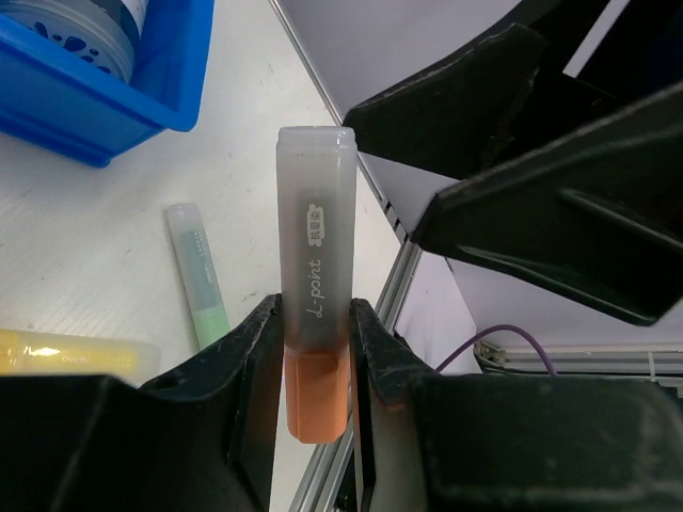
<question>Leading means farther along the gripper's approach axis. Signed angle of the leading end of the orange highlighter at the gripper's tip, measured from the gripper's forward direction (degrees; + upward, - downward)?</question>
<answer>62</answer>
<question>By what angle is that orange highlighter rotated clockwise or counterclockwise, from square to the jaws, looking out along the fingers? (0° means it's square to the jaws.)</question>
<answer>0 degrees.</answer>
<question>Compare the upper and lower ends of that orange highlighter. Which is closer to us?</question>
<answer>The upper end.</answer>
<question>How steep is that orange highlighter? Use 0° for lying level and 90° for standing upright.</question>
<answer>21 degrees.</answer>
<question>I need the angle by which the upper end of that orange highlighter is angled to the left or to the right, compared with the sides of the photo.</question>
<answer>To the left by 1 degree.</answer>
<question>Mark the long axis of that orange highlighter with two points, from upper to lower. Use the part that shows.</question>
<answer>314,127 and 318,442</answer>
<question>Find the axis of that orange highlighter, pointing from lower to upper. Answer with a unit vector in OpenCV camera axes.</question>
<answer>[0.01, -0.93, -0.38]</answer>
